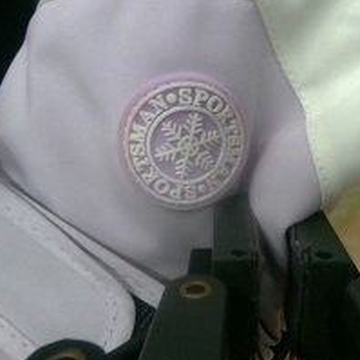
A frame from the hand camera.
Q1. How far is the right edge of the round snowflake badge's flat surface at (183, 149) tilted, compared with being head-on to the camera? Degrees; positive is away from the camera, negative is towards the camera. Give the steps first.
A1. Normal (right, down, forward): [-0.01, 0.25, -0.97]
Result: 0

